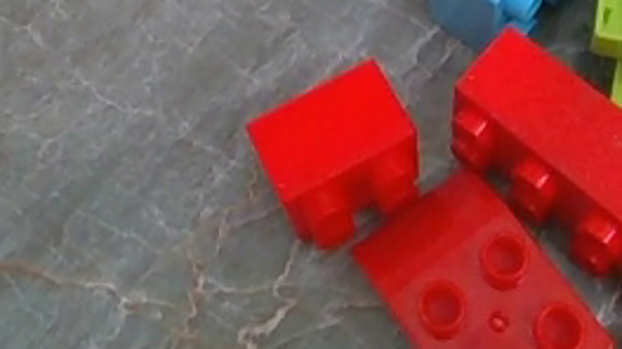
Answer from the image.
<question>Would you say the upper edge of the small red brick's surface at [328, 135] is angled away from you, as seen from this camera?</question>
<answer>Yes</answer>
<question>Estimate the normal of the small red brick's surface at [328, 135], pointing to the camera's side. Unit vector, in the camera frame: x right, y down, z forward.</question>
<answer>x=-0.13, y=-0.32, z=-0.94</answer>
